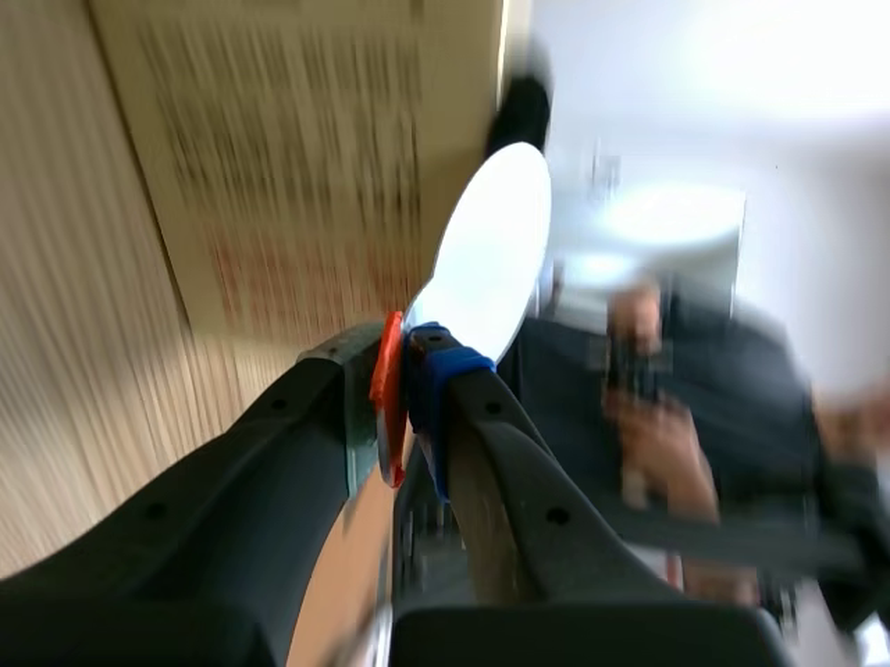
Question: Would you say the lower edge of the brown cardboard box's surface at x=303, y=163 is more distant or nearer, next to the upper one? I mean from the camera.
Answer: More distant

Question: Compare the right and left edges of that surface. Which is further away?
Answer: Left

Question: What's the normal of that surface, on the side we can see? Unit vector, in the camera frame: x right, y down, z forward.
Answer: (-0.23, 0.60, -0.77)

